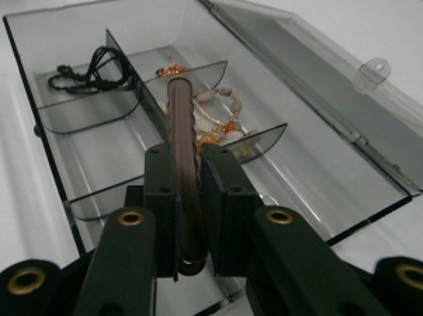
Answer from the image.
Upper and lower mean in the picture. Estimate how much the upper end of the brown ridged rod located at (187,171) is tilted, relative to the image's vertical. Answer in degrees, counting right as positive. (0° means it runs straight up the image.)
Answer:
-6
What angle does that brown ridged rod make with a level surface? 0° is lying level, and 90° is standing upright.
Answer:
2 deg.
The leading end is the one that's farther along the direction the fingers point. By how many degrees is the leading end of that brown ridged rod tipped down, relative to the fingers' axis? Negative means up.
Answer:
-36
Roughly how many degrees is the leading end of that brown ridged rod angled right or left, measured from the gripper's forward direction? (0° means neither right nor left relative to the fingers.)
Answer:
3 deg left.
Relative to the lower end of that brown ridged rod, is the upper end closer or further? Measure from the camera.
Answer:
Further.
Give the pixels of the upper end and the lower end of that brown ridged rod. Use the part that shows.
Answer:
(177,78) and (197,269)
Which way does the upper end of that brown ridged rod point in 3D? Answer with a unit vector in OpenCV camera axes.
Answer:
x=-0.13, y=-0.83, z=0.54
